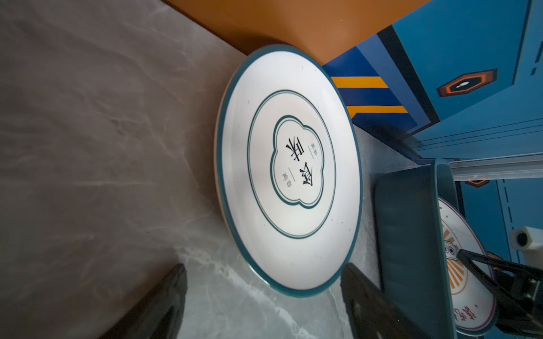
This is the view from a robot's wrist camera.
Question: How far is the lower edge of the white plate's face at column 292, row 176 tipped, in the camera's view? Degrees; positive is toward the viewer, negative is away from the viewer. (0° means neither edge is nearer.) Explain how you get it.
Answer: Normal (right, down, forward): x=0.68, y=-0.10, z=-0.72
Result: 7

